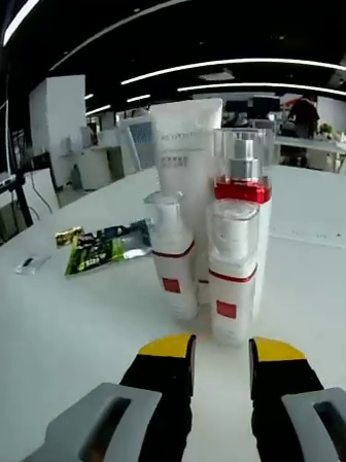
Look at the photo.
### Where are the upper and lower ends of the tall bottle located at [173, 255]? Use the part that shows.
[161, 190] and [187, 319]

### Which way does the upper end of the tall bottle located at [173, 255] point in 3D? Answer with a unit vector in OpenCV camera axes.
x=-0.16, y=-0.92, z=-0.34

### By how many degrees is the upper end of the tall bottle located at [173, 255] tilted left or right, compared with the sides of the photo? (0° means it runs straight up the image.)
11 deg left

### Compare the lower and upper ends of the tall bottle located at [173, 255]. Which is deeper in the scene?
lower

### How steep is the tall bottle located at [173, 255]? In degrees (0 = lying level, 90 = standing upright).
82 deg

